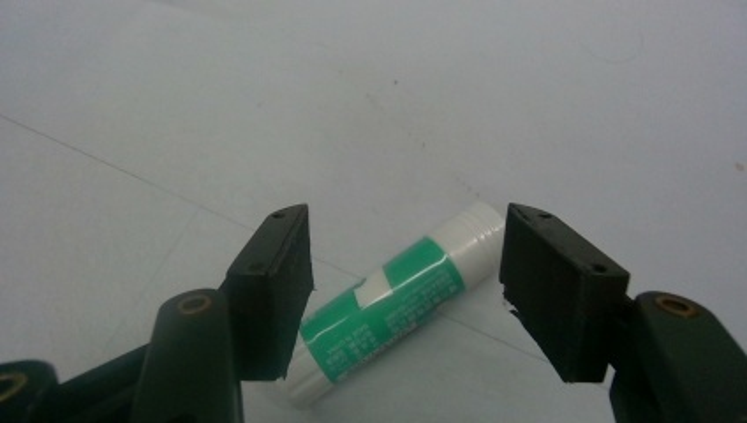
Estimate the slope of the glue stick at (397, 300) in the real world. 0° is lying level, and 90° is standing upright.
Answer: 0°
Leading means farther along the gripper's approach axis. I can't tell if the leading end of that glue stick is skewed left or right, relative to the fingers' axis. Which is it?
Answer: Right
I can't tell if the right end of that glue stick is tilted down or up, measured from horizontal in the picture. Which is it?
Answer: Up
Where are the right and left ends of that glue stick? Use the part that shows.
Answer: (504, 217) and (283, 388)
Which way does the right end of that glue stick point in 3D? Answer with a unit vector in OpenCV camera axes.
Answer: x=0.80, y=-0.57, z=0.19
